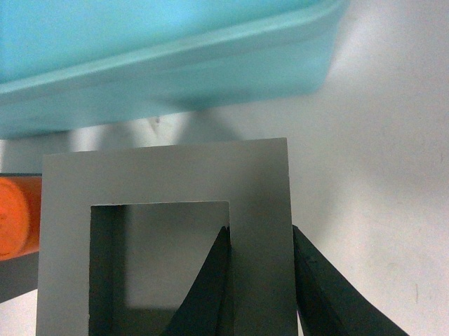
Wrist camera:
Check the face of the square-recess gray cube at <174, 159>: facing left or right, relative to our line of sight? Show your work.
Normal (right, down, forward): (-0.13, -0.12, -0.98)
Result: left
